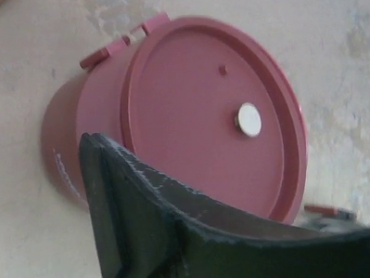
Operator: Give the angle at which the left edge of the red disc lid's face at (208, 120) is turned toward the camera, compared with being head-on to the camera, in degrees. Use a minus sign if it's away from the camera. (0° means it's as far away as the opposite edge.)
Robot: 42
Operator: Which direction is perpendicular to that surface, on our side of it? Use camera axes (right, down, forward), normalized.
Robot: (0.63, -0.06, -0.77)
